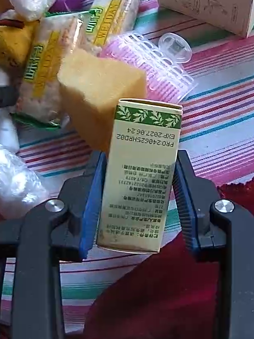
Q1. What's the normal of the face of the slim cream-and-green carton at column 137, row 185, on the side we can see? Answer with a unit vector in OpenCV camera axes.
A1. [-0.14, 0.05, -0.99]

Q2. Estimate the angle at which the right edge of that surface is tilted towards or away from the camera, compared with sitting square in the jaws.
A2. 6° towards.

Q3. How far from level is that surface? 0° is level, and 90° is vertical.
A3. 14°.

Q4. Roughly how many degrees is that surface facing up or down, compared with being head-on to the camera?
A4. 7° down.

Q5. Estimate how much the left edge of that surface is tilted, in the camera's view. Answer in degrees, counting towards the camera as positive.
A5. -6

